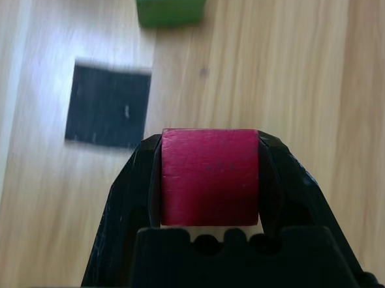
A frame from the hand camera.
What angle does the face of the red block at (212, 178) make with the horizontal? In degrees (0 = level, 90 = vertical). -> 9°
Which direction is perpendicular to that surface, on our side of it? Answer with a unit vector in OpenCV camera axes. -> (0.04, 0.00, -1.00)
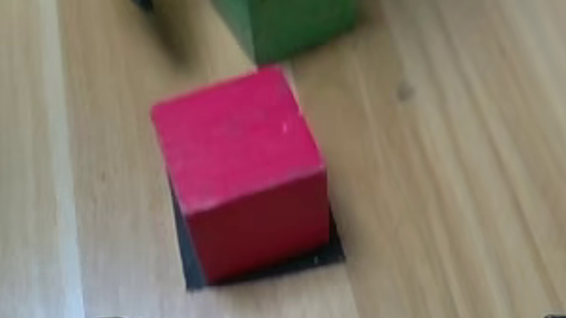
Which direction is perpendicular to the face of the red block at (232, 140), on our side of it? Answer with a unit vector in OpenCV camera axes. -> (-0.04, -0.58, -0.81)
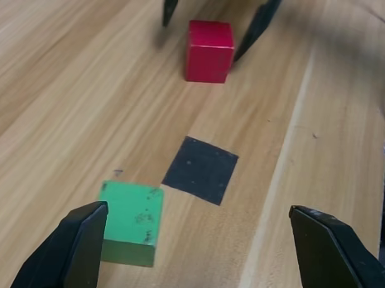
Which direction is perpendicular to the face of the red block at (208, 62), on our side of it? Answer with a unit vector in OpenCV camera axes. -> (0.04, 0.76, -0.65)
